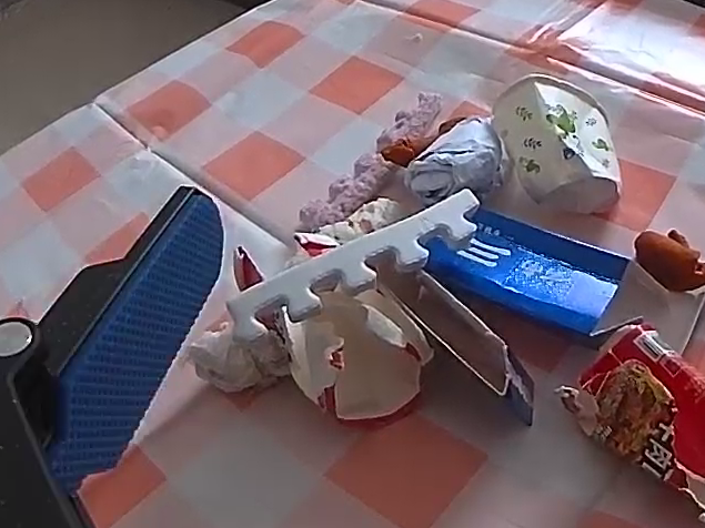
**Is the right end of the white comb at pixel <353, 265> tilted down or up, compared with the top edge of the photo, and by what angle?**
up by 24°

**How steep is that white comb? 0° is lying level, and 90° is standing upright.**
7°

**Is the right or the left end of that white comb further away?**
right

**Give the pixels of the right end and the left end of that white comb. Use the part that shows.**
<480, 205> and <225, 320>

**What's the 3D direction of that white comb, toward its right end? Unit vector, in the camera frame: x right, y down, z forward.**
x=0.86, y=-0.41, z=0.31

